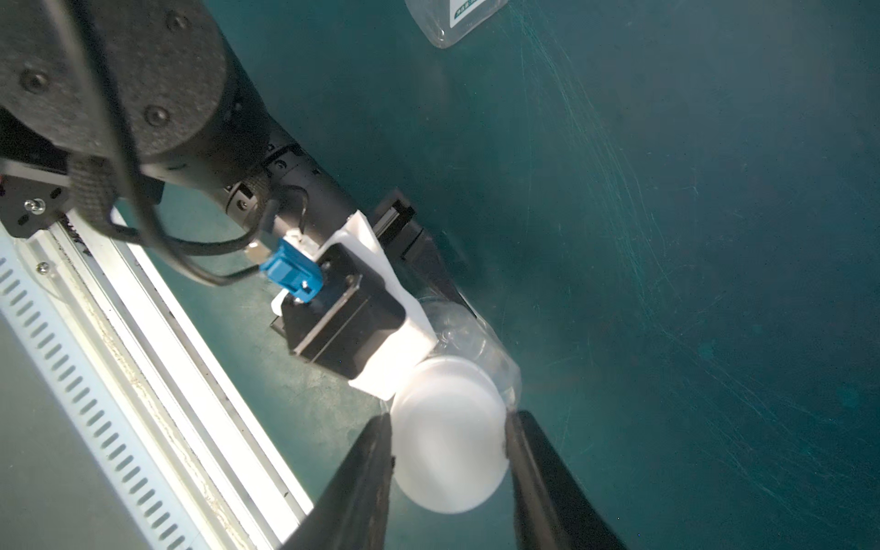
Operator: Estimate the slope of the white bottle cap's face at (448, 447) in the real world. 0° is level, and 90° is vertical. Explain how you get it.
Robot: Normal (right, down, forward): x=-0.06, y=-0.12, z=-0.99
Up: x=-0.02, y=0.01, z=-1.00
Result: 8°
